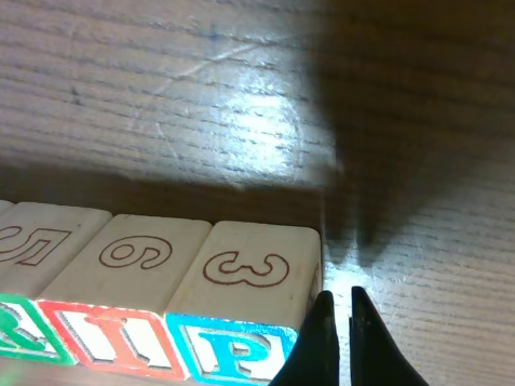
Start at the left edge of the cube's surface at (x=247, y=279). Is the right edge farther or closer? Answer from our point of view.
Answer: Closer.
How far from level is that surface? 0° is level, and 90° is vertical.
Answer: 88°.
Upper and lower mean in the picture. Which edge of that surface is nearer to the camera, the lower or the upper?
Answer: Lower.
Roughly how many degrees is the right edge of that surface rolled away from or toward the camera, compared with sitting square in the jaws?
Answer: 1° away.
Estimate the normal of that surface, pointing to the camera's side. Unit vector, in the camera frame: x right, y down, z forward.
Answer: x=-0.10, y=-0.79, z=-0.60
